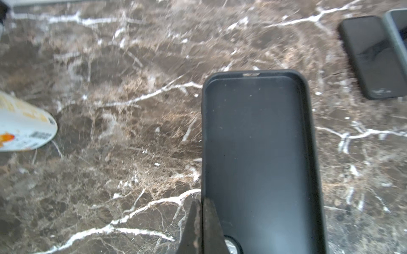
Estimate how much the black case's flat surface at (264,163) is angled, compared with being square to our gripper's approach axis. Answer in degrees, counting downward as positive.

-32

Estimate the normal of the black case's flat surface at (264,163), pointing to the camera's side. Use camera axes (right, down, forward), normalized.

(-0.04, -0.10, -0.99)

